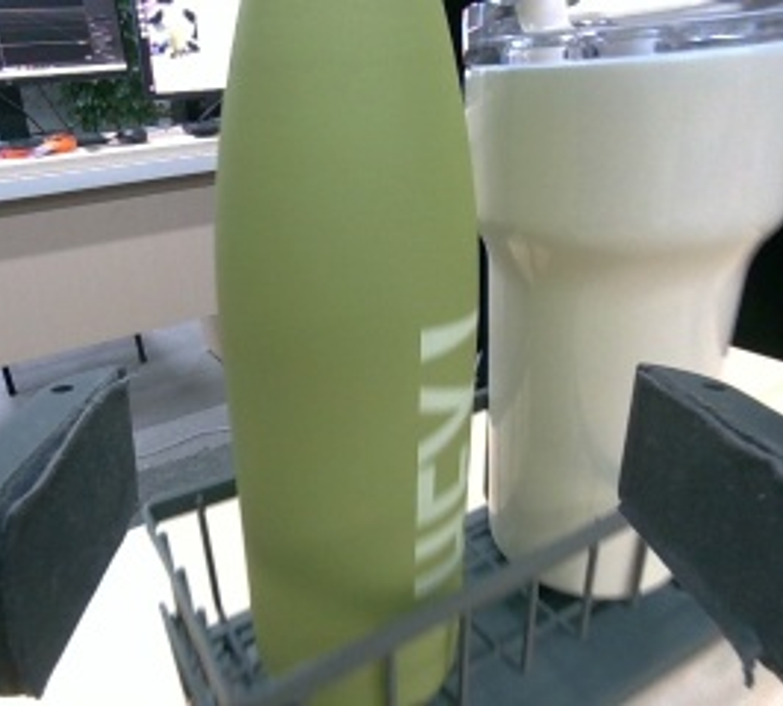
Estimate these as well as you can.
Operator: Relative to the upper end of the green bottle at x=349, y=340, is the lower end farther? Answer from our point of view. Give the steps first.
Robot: Ends: lower x=348, y=673; upper x=349, y=0
Axis, upper to lower (right, down, forward): [-0.03, 0.93, 0.37]
Result: yes
